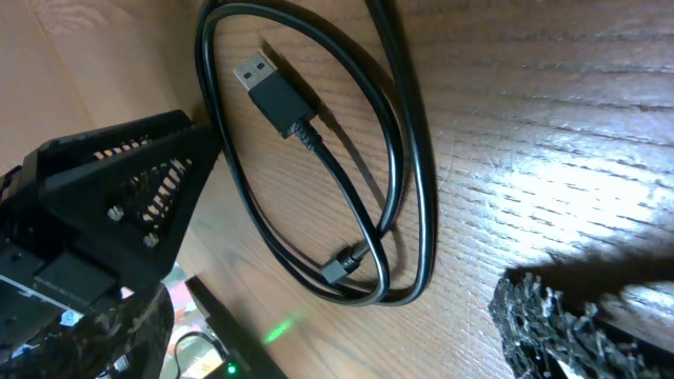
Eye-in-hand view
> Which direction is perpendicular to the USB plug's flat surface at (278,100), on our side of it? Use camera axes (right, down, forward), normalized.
[-0.29, -0.06, -0.95]
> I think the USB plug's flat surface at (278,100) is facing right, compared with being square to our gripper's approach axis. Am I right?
No
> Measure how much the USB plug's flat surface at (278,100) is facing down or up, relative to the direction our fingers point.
28° up
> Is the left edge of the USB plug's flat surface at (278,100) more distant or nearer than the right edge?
More distant
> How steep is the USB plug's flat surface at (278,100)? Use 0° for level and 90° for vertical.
46°
